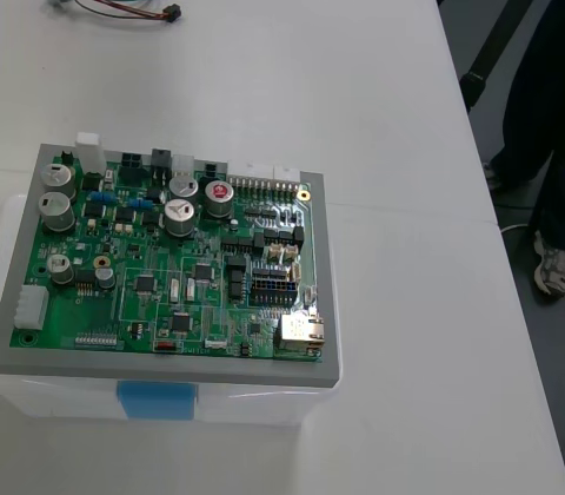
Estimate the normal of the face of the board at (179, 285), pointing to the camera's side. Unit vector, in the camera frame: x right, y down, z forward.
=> [0.16, -0.61, -0.77]
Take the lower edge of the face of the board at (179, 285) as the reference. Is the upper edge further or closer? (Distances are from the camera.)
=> Further
